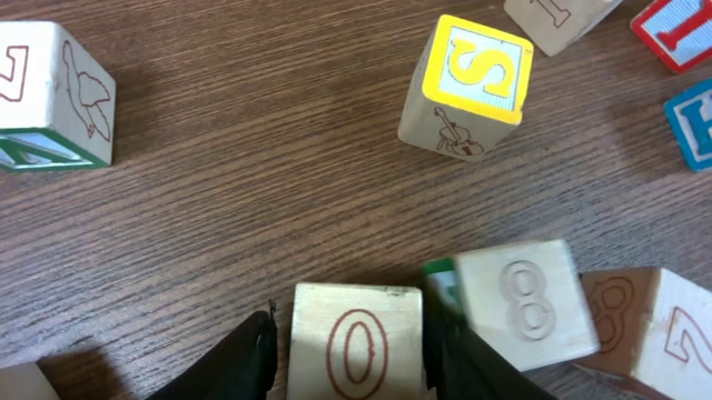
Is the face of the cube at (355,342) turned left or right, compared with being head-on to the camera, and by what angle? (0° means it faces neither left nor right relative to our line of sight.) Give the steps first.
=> Normal (right, down, forward): (0.05, -0.28, -0.96)
Result: 3° right.
